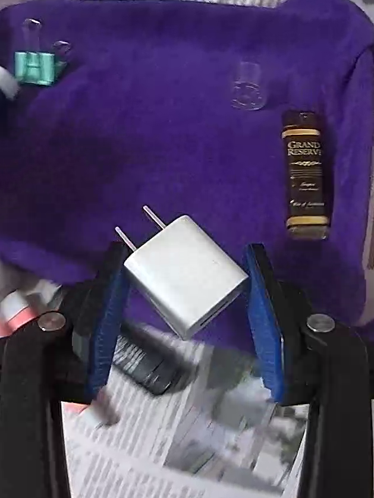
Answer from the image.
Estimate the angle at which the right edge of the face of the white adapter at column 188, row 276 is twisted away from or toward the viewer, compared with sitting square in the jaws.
3 degrees toward
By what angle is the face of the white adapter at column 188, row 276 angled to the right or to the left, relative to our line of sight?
2 degrees left
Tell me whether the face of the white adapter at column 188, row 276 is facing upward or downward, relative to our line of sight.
Up
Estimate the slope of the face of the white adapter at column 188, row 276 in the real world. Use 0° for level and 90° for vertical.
6 degrees
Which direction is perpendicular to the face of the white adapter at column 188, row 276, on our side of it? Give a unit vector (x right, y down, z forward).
[-0.05, -0.29, -0.95]
